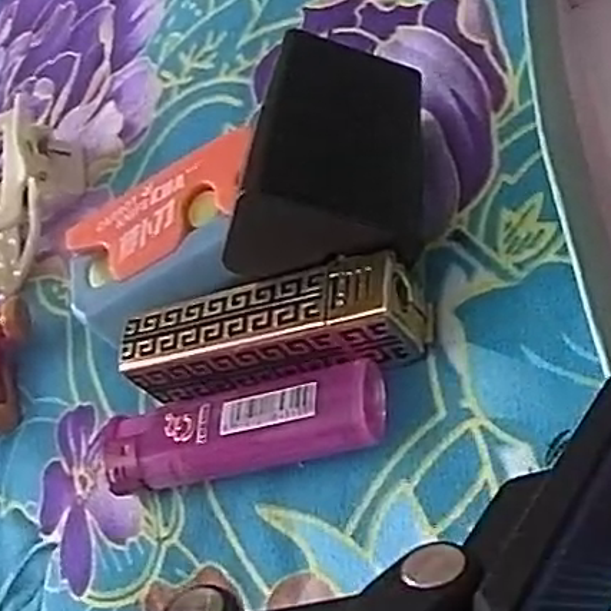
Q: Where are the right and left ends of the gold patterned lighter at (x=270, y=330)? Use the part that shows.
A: (x=423, y=292) and (x=119, y=368)
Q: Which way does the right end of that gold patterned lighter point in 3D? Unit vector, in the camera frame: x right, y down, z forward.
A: x=0.83, y=-0.22, z=-0.51
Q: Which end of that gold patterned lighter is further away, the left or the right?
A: the left end
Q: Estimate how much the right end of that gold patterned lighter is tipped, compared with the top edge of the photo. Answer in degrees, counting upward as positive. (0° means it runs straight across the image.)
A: 14
